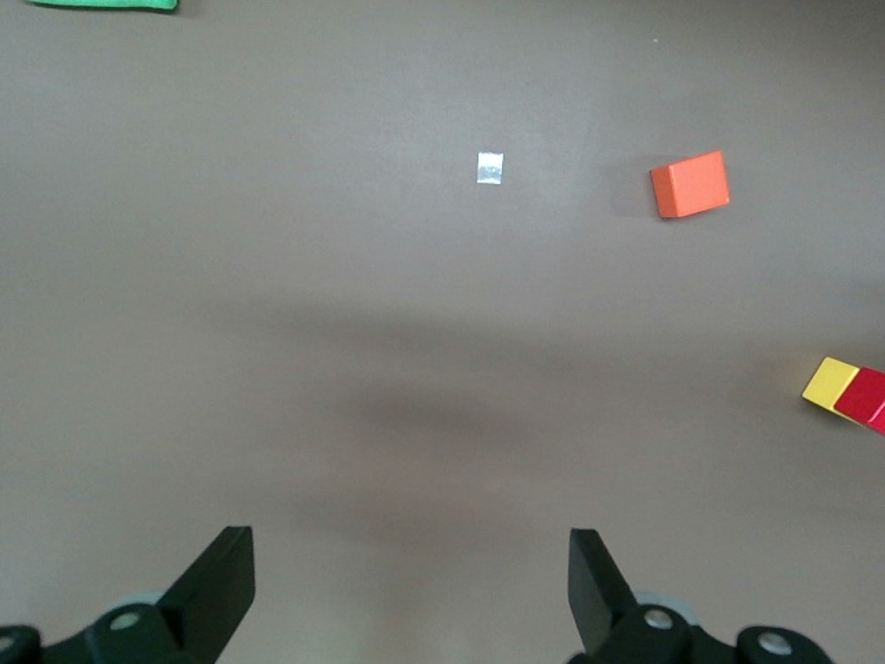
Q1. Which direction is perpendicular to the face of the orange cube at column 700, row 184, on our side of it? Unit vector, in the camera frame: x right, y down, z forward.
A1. [0.00, 0.26, -0.97]

